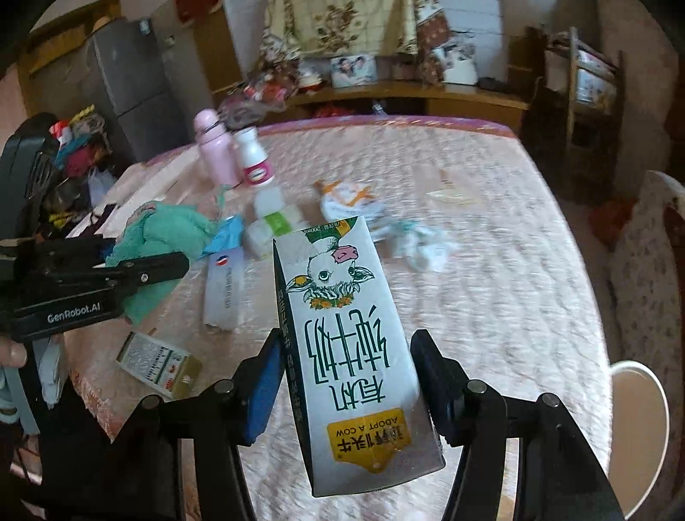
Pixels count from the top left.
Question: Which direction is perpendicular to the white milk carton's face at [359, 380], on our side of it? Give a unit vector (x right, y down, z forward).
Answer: [-0.10, -0.59, -0.80]

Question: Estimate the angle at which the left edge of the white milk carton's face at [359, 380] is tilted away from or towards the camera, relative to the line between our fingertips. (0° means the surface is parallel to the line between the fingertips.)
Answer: 5 degrees away.

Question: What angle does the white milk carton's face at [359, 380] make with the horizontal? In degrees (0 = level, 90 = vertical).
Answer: 8 degrees.

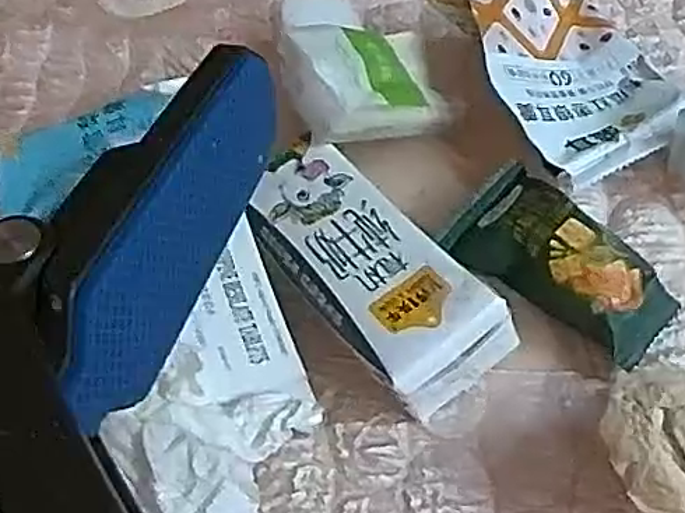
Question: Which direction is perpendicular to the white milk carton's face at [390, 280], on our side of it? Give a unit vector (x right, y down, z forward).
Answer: [-0.27, -0.54, -0.80]

